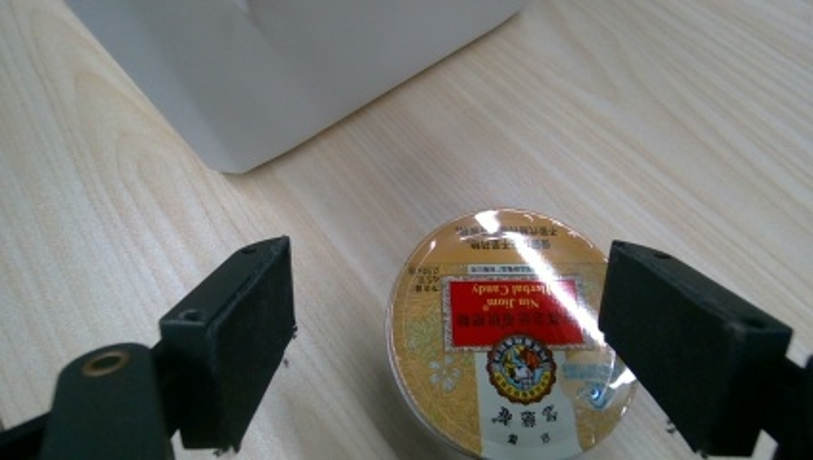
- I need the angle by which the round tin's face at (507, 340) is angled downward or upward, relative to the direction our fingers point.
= 41° up
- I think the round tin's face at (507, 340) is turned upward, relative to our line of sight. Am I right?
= yes
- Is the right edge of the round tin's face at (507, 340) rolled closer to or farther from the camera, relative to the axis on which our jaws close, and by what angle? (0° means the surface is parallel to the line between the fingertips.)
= 1° farther
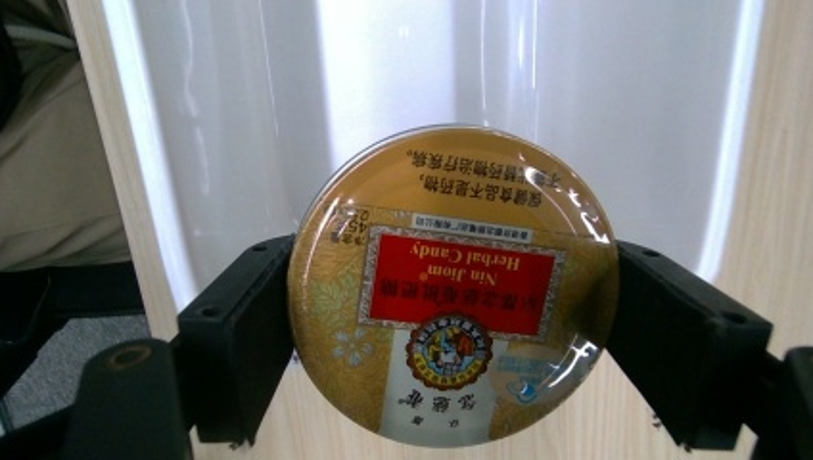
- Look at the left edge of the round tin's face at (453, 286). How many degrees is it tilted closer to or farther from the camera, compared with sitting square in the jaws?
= 2° closer
